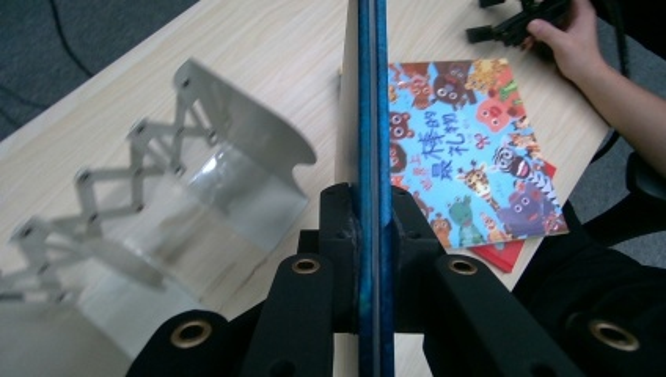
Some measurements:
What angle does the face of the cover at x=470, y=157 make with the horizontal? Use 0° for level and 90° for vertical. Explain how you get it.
Normal (right, down, forward): (0.10, -0.32, -0.94)
Up: (0.12, -0.30, -0.95)
Result: 2°
